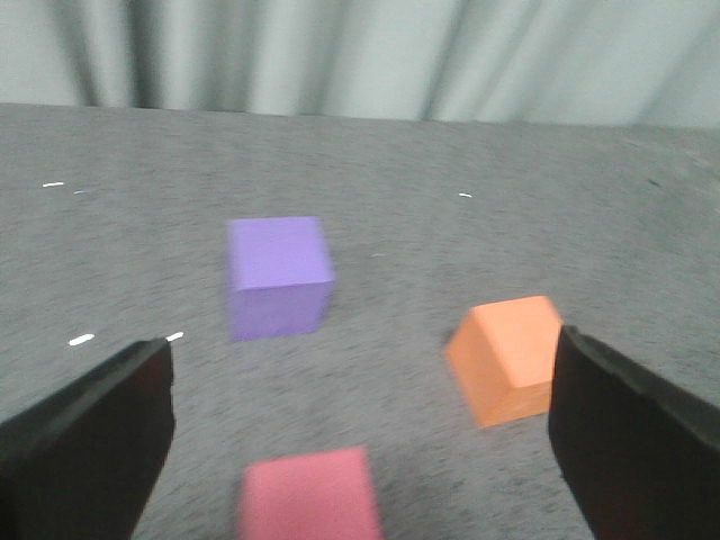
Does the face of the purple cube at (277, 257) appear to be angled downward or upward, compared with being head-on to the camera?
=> upward
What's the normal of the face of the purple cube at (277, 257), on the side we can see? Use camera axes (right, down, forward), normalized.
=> x=0.19, y=-0.65, z=-0.74
